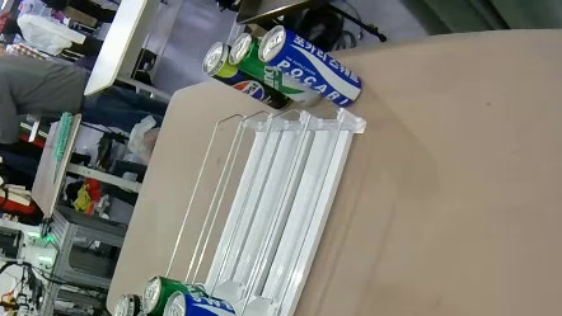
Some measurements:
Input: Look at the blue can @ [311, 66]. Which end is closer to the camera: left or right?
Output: Left
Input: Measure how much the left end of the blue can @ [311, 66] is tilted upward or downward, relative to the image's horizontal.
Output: 31° up
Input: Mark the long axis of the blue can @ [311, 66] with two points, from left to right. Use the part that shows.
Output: [263, 38] and [357, 96]
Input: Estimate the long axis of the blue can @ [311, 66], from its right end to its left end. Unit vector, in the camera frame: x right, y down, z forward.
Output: (-0.77, -0.36, -0.53)
